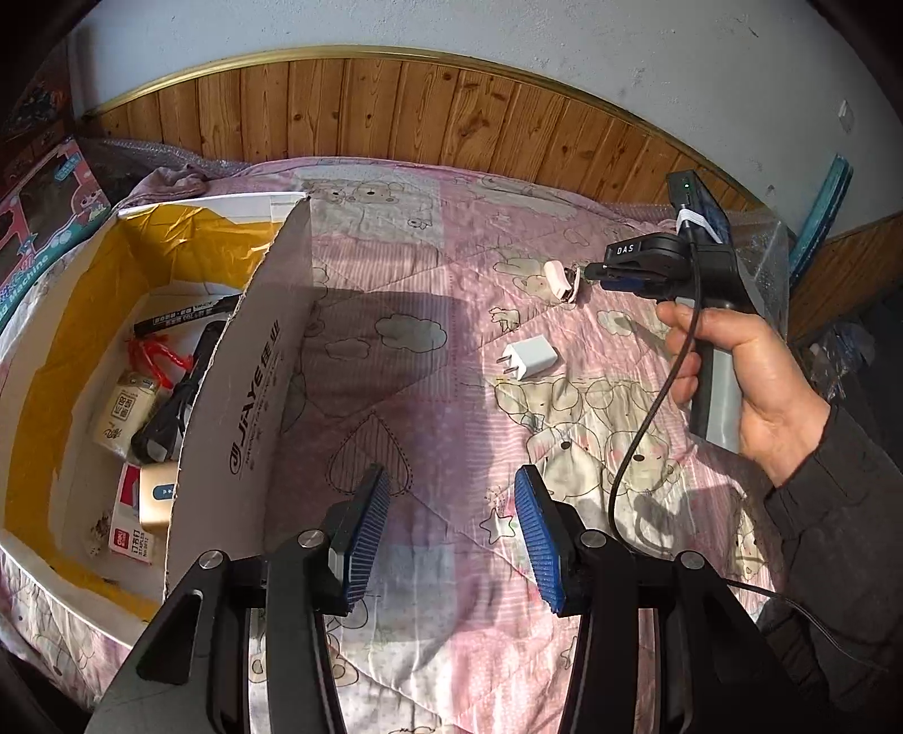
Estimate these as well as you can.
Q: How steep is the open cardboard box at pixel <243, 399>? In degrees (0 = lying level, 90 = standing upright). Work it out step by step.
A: Ends: lower <215, 608>; upper <320, 200>
Axis, upper to lower (right, down, forward): x=0.01, y=0.85, z=-0.52
Up: x=0.20, y=-0.58, z=-0.79
Result: 5°
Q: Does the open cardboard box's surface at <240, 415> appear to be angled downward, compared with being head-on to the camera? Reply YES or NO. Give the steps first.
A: Normal (right, down, forward): x=0.98, y=0.10, z=0.17
Result: YES
